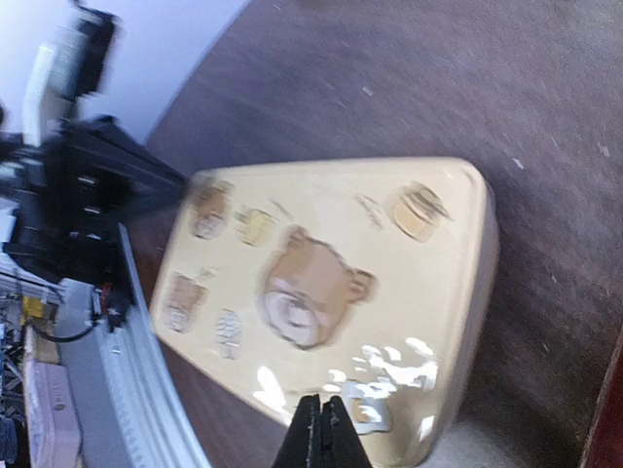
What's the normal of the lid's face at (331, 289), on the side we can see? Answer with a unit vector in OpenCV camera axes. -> (-0.59, -0.29, -0.75)
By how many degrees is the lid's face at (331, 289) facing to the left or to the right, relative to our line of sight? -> to the left by 33 degrees
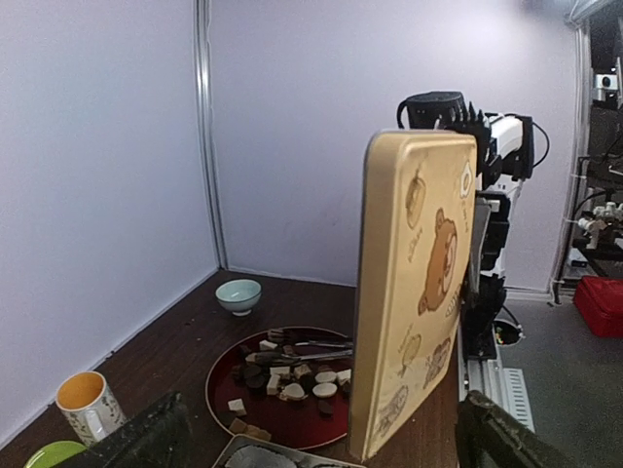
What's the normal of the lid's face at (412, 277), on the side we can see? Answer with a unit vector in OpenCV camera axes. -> (0.72, 0.21, -0.67)
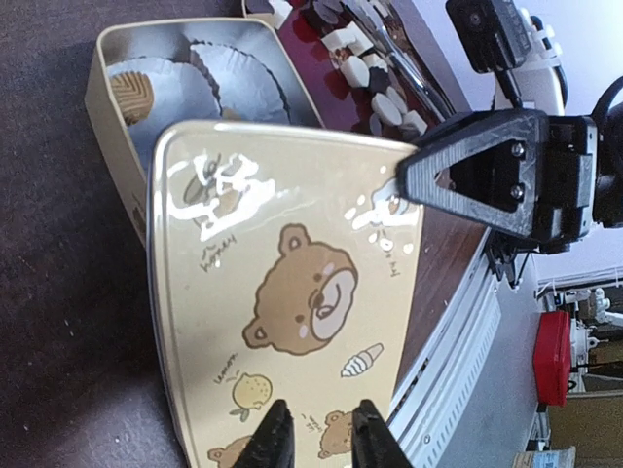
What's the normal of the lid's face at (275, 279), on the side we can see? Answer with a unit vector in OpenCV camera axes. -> (0.45, 0.20, -0.87)
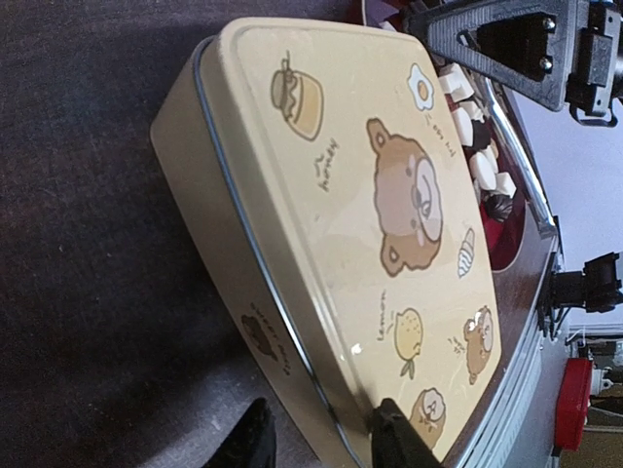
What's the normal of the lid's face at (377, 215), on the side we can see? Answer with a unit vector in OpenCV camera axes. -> (0.63, -0.07, -0.78)
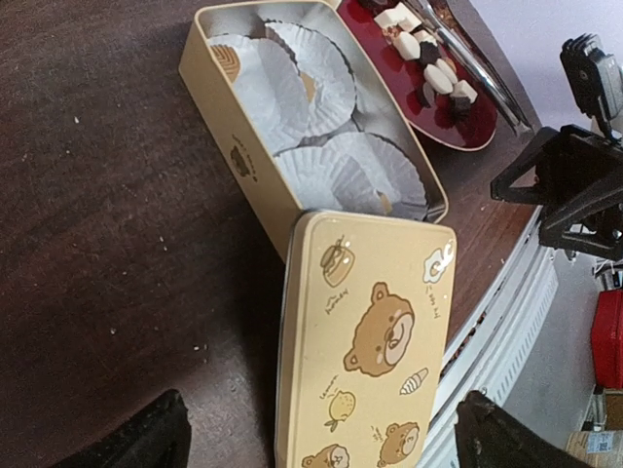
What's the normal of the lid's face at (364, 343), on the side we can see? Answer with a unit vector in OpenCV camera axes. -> (0.46, 0.04, -0.89)
